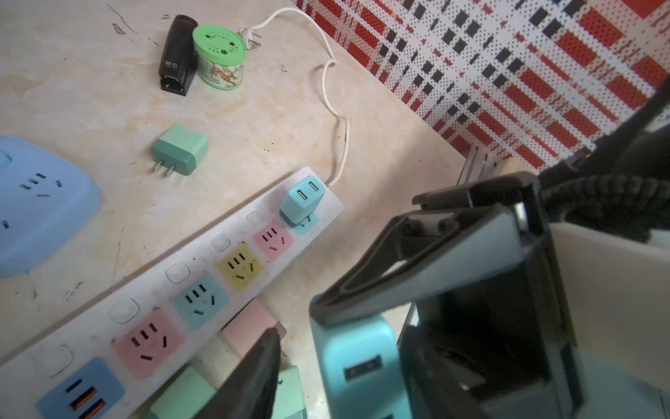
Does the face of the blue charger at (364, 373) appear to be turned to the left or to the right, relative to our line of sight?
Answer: right
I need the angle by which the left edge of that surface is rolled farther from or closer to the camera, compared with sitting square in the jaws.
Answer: 9° closer
